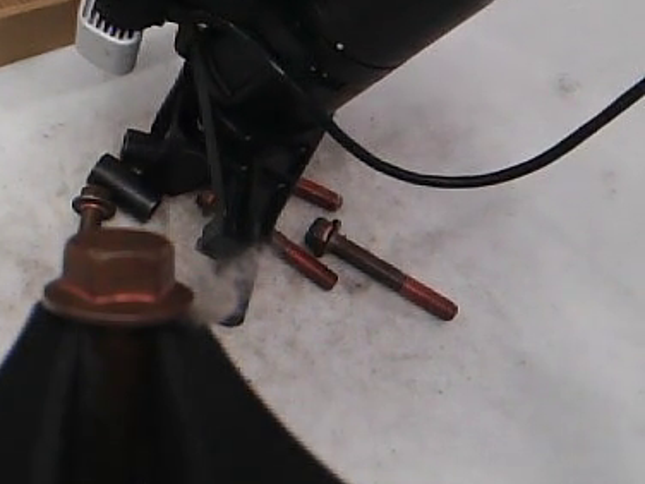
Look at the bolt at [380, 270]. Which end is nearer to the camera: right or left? The left end.
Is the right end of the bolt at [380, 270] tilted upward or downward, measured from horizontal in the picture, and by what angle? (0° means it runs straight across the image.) 31° downward.
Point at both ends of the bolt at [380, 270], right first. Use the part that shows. [455, 316] and [310, 227]
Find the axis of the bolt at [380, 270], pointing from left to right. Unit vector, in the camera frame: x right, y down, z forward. (0.83, 0.51, 0.21)
